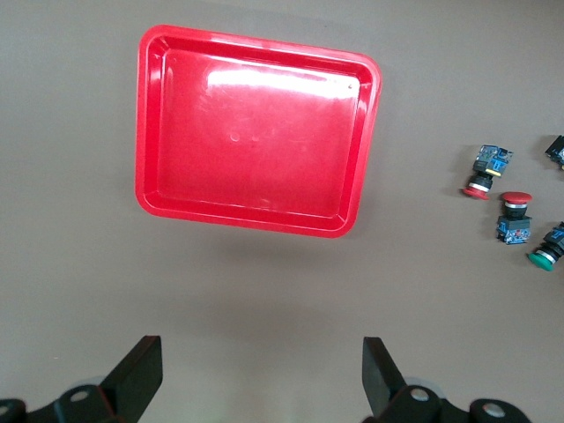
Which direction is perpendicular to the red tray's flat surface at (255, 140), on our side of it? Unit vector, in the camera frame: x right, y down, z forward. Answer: (0.01, 0.25, -0.97)
